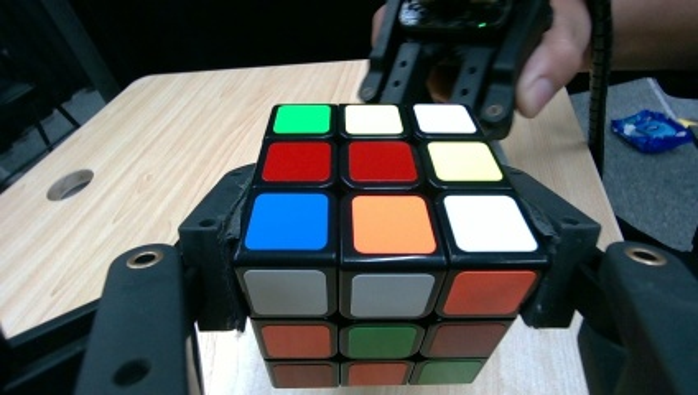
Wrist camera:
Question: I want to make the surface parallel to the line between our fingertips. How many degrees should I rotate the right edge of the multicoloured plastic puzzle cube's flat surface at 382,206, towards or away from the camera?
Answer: 0°

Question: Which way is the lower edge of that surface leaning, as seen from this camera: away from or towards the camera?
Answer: towards the camera

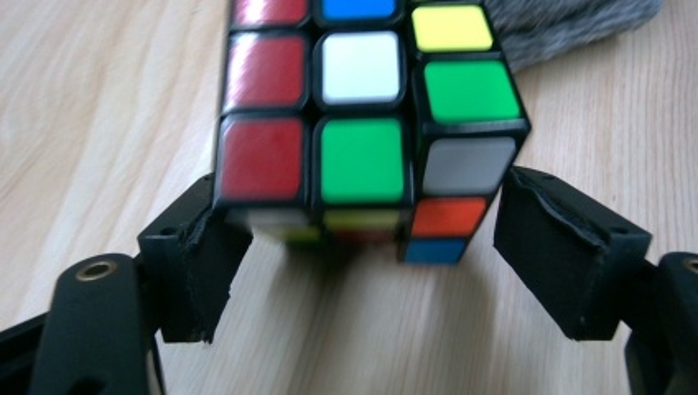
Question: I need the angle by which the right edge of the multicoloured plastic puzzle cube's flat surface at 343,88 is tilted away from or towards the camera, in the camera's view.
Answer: 4° towards the camera

